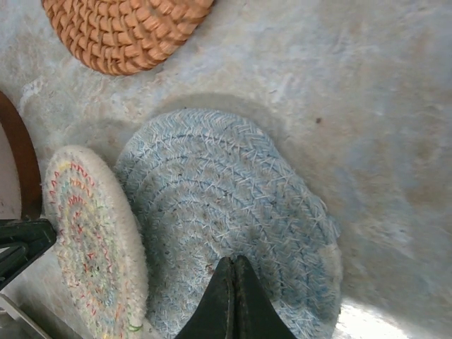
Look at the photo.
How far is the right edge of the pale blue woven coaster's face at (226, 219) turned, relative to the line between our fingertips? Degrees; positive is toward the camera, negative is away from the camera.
28
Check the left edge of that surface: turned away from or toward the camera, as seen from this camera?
away from the camera
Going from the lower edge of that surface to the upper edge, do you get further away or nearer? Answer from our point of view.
nearer
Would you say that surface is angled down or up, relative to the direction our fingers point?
up
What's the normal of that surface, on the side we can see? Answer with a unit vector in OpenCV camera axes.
x=-0.50, y=0.17, z=-0.85
